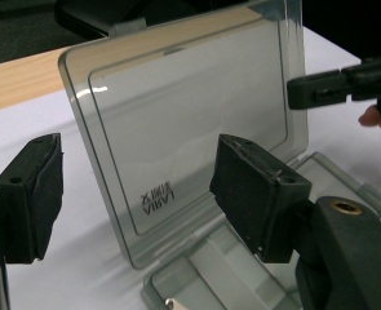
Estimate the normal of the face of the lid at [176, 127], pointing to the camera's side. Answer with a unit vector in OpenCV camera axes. x=0.72, y=0.18, z=-0.67
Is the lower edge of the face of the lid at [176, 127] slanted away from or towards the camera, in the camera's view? away
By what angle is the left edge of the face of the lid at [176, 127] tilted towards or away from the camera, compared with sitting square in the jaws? towards by 32 deg
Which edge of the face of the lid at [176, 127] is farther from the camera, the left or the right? right
